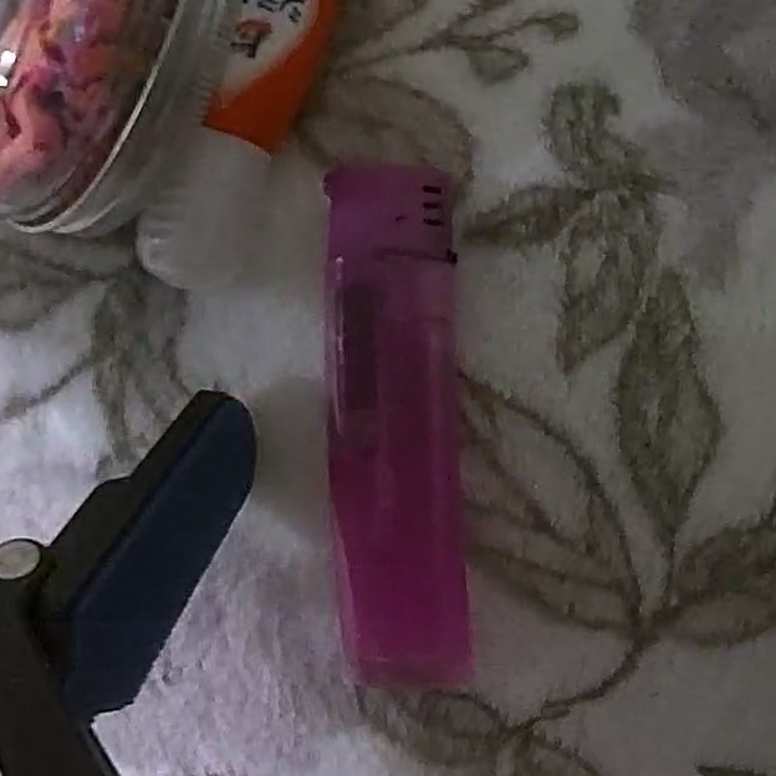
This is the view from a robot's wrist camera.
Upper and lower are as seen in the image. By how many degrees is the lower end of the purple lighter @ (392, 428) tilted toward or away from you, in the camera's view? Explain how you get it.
Ends: lower (405, 687); upper (393, 165)
Axis, upper to lower (right, down, forward): (0.00, 1.00, -0.01)
Result: 3° away.
